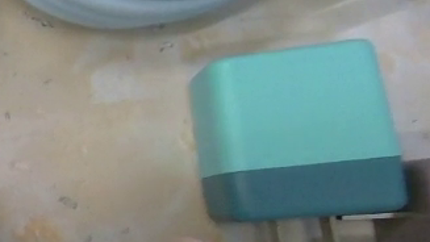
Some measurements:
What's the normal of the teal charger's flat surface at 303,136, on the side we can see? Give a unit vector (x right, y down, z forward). (0.27, -0.17, -0.95)
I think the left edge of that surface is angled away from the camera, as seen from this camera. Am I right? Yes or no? no
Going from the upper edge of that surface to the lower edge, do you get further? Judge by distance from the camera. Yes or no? no
